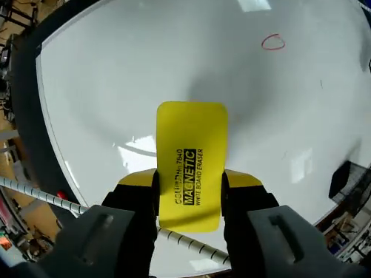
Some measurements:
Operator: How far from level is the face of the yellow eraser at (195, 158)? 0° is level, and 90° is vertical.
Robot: 8 degrees.
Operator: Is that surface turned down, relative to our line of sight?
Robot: Yes.
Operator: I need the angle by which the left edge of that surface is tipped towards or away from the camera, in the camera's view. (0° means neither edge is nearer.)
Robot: 4 degrees towards the camera.
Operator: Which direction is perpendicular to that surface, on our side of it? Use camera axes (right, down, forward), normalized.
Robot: [0.00, 0.11, -0.99]
